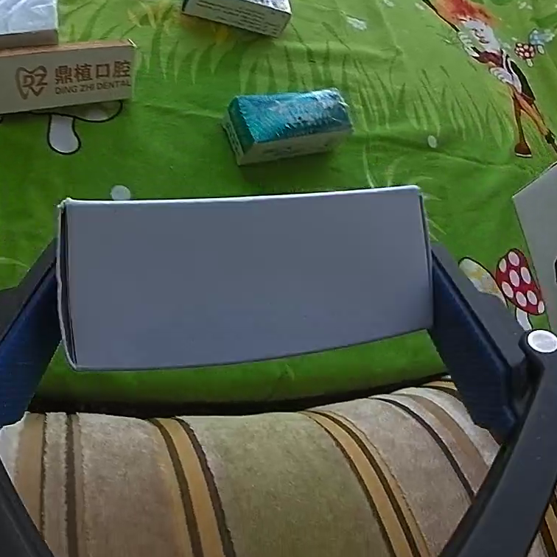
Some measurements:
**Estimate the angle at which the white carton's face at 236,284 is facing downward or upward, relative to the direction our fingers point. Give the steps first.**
Normal (right, down, forward): x=0.24, y=0.03, z=-0.97
Fingers: x=-0.08, y=-0.58, z=0.81
Result: Upward by 34 degrees.

